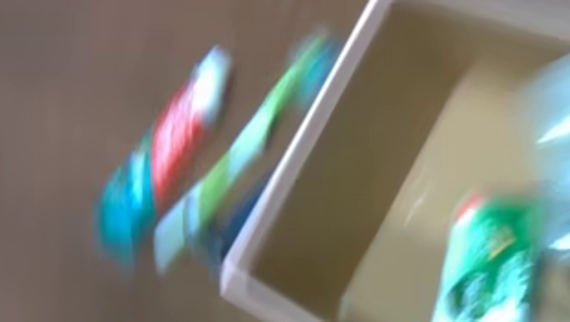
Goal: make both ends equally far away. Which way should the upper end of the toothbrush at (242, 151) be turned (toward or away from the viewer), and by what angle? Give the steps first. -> Ends: upper (330, 40); lower (150, 267)
Axis, lower to upper (right, down, forward): (0.60, -0.79, -0.07)
Result: turn it 6° away from the viewer
